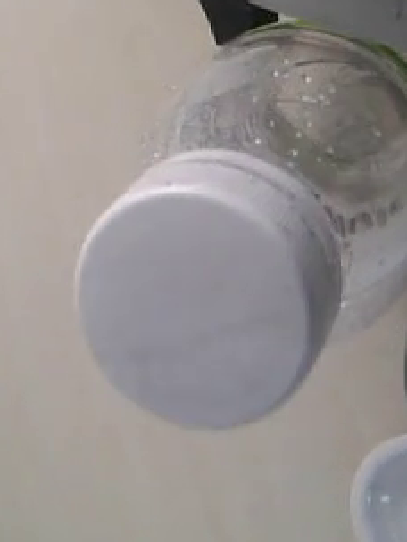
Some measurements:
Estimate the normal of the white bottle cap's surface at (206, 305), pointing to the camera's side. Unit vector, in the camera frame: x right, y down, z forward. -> x=-0.43, y=0.25, z=-0.87
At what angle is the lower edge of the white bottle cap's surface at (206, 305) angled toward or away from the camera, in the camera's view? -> Away from the camera by 18°.
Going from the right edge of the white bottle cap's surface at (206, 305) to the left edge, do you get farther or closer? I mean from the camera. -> Farther.
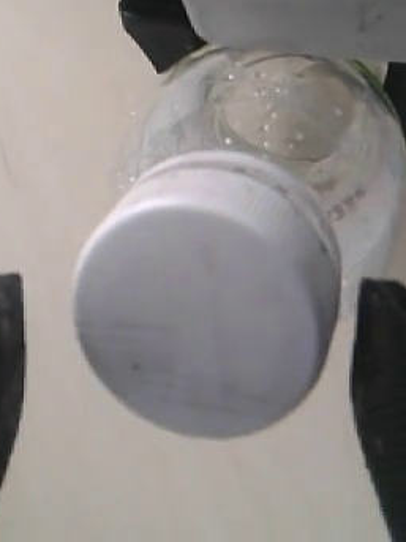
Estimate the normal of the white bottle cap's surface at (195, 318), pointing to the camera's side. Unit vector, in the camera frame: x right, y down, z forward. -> x=-0.30, y=0.35, z=-0.89
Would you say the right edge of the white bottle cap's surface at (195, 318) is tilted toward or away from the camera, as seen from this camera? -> Toward the camera.
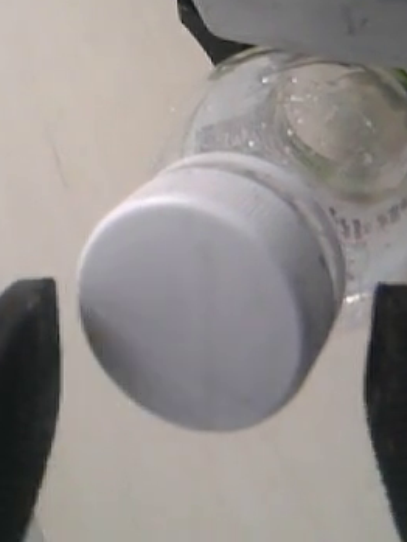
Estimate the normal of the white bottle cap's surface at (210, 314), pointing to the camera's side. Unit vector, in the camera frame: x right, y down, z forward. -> x=-0.43, y=0.32, z=-0.84
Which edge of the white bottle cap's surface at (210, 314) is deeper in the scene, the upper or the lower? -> The lower edge.
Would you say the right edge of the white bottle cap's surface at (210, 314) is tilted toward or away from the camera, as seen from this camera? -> Toward the camera.
